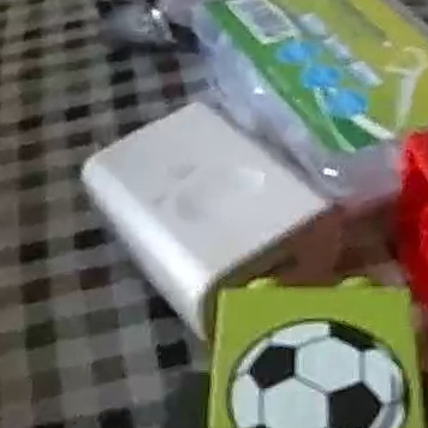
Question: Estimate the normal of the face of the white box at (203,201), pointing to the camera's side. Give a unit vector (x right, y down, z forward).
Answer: (-0.11, -0.68, -0.72)

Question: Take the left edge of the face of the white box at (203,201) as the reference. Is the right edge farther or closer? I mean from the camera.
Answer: closer

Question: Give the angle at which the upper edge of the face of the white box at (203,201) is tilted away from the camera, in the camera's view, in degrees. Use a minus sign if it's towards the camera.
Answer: 44

